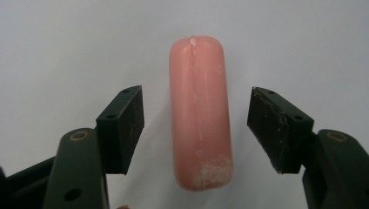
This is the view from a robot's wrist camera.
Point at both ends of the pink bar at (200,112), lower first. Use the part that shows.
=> (205,190) and (195,36)
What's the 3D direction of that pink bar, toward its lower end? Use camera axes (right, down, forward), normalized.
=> [0.05, 0.99, -0.16]
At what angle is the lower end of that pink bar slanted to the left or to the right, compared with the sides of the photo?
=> 4 degrees to the right
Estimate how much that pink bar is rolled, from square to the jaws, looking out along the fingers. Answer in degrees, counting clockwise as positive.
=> -3
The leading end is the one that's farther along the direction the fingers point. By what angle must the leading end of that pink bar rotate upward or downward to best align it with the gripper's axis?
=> Turn it 63 degrees downward
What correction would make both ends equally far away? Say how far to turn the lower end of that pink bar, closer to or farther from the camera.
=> Turn it 8 degrees farther from the camera
